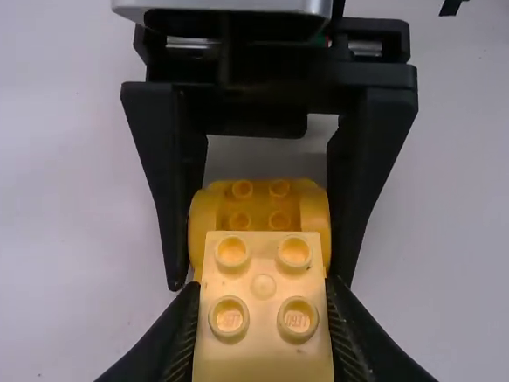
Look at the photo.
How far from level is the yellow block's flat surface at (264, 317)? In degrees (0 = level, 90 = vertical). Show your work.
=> Normal (right, down, forward): (-0.02, -0.52, -0.85)
Up: (-0.06, -0.55, -0.83)
Result: 3°
